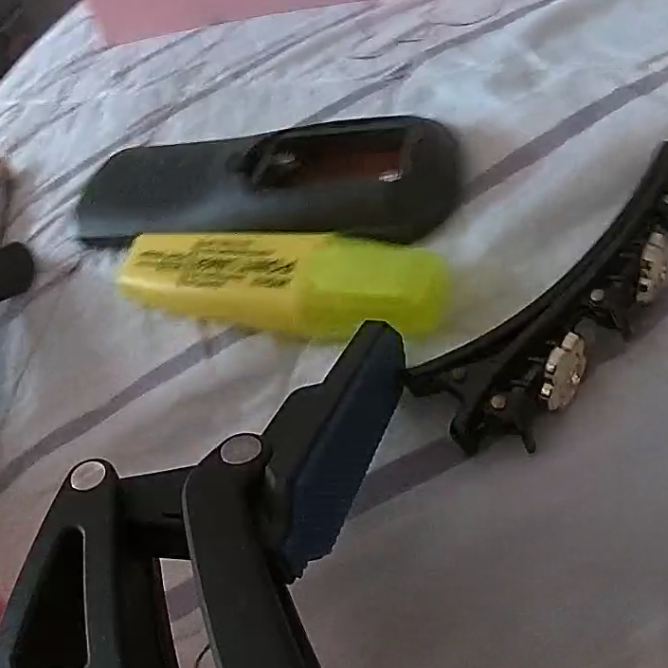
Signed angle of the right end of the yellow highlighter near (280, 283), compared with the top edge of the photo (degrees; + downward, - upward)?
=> 2
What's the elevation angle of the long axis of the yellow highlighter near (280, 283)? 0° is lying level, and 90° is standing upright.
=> 1 degree
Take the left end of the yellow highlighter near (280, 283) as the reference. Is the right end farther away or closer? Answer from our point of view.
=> Closer
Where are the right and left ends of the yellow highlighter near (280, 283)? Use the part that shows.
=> (446, 286) and (118, 273)
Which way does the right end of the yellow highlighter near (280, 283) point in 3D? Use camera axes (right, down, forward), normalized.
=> [0.88, 0.03, -0.47]
